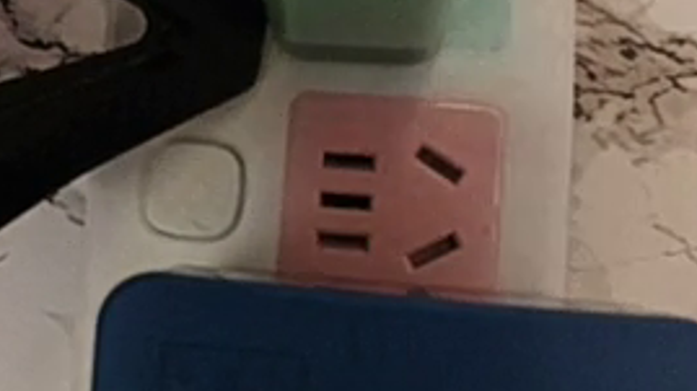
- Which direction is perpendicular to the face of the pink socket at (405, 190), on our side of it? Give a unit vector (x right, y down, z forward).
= x=-0.01, y=-0.11, z=-0.99
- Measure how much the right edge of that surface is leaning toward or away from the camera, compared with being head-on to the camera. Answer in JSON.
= {"direction": "away", "degrees": 3}
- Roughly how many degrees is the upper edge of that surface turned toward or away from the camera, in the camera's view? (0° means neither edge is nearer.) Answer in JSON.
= {"direction": "away", "degrees": 7}
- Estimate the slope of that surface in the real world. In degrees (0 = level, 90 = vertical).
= 1°
